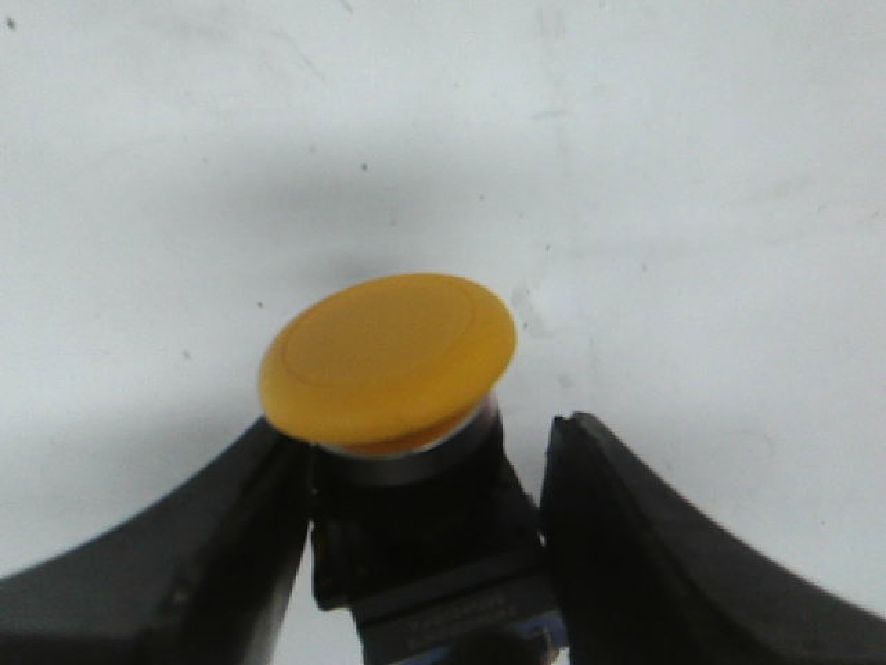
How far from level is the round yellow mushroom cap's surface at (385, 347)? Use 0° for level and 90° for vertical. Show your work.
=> Normal (right, down, forward): (-0.11, -0.85, -0.52)
Up: (0.18, 0.13, -0.98)
Result: 68°
